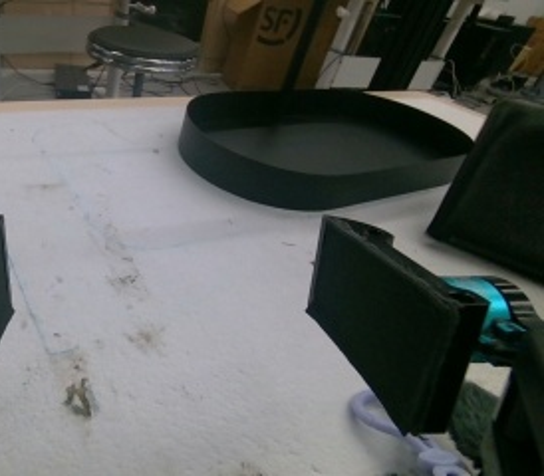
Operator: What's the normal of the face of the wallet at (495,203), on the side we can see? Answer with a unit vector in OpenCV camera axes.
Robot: x=-0.46, y=0.28, z=-0.84
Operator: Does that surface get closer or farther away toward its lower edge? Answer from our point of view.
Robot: Farther away.
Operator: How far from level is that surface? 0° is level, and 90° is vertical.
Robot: 85 degrees.
